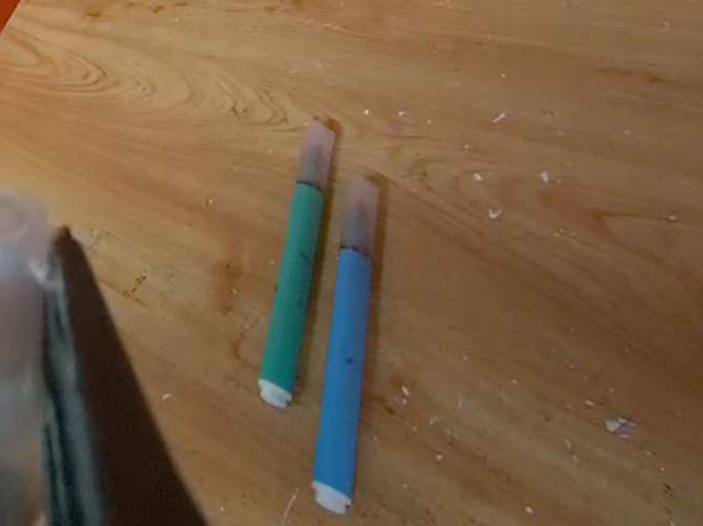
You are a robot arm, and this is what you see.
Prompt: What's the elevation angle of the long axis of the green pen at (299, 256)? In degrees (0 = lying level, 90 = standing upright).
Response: 1°

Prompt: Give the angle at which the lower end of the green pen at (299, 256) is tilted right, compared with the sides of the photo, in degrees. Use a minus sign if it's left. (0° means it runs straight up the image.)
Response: -10

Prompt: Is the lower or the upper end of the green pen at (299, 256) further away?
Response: Upper

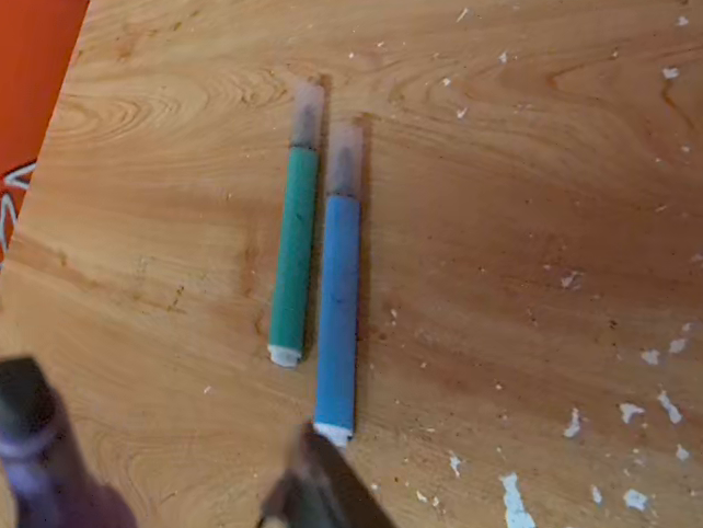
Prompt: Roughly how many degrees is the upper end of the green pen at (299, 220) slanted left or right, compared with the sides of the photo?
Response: 6° right

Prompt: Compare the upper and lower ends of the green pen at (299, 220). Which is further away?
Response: Upper

